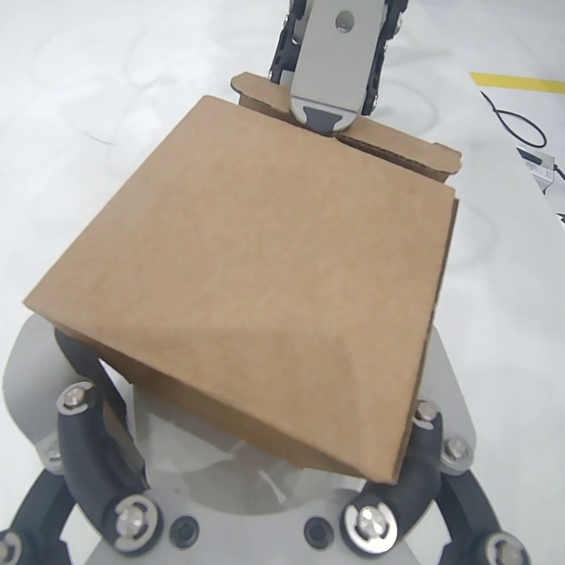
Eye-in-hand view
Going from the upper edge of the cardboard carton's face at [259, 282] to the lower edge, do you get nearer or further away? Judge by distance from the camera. nearer
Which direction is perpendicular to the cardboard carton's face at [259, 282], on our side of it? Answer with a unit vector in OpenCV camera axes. [0.14, -0.50, -0.85]
